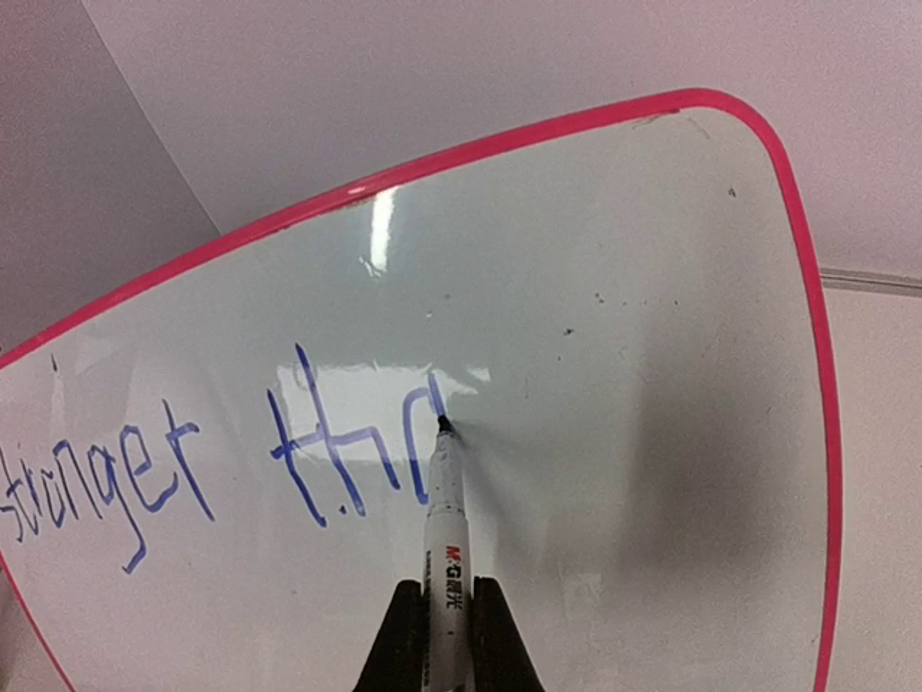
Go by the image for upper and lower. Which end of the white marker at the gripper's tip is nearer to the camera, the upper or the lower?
the lower end
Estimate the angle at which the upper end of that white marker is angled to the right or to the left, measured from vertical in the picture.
1° to the left
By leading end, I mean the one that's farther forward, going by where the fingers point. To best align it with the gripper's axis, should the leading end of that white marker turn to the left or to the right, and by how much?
turn it 1° to the right
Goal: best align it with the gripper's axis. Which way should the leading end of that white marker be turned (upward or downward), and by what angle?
turn it 4° upward
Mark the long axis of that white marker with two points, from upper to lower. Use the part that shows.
<445, 415> and <449, 691>
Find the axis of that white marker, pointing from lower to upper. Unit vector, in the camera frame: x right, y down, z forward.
x=-0.04, y=-0.38, z=0.92
